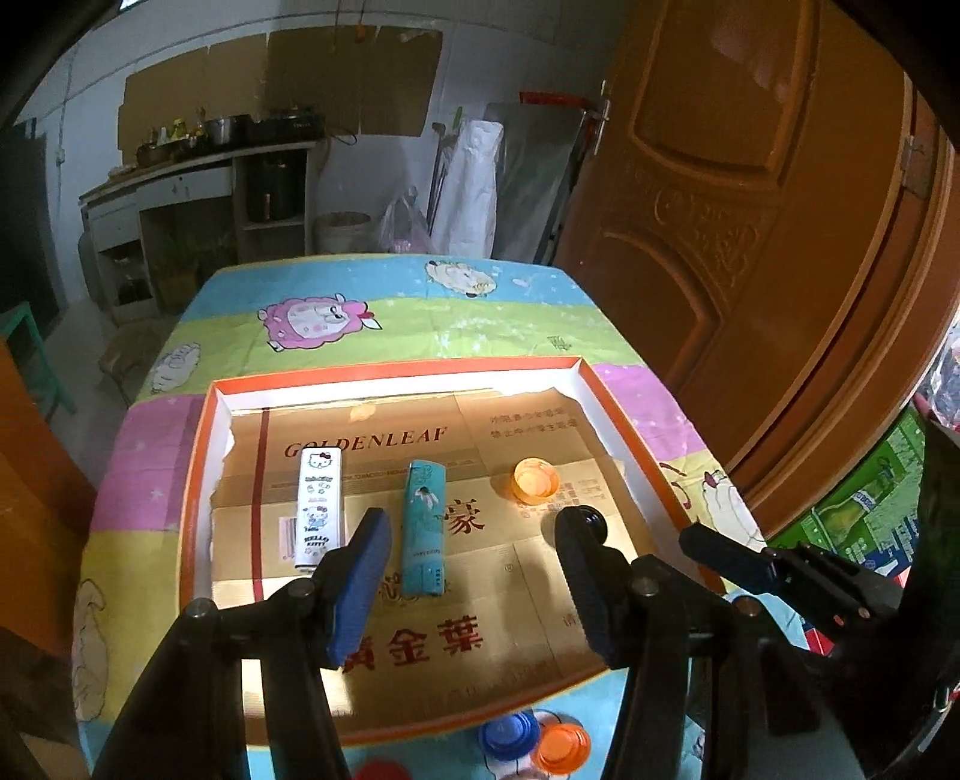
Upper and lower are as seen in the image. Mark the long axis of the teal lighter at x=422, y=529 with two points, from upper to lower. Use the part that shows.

x=425, y=460 and x=420, y=598

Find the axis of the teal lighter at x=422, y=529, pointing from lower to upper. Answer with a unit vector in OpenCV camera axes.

[-0.05, -0.69, 0.72]

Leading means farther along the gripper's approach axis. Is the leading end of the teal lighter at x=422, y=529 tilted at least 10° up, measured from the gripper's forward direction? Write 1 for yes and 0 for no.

1

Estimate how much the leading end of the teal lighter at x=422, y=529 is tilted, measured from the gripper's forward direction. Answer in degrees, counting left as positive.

2

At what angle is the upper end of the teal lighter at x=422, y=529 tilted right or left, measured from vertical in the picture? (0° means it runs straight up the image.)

Right by 2°.

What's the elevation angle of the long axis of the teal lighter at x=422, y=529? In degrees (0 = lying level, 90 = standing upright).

2°.

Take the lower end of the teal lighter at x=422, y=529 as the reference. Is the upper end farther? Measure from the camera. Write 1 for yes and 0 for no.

1

